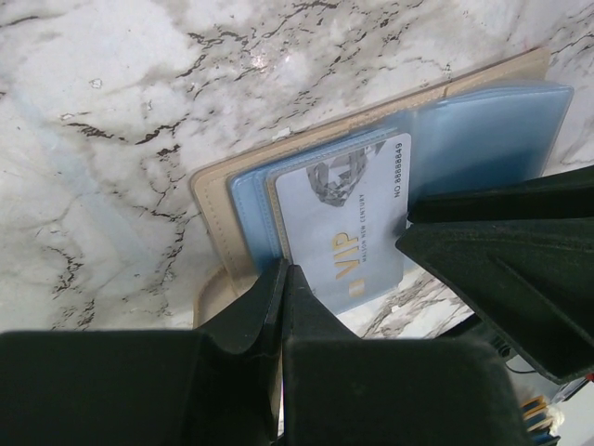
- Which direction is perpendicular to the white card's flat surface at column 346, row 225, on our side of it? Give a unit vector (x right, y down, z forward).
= x=0.37, y=0.55, z=-0.75
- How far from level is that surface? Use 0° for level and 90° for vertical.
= 3 deg
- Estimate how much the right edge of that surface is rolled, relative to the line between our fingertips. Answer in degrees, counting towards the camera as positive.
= -22
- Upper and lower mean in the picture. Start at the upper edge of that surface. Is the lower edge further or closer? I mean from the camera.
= Further
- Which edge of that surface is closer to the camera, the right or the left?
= Left
